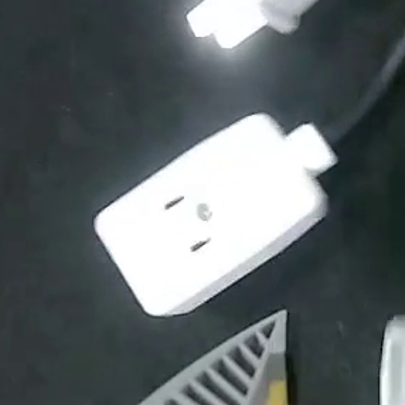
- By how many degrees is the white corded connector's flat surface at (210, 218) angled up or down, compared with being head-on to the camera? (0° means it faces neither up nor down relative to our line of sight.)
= 6 deg up
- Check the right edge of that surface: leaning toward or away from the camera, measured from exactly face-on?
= toward
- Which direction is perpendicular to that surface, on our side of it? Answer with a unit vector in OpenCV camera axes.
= [-0.28, -0.13, -0.95]
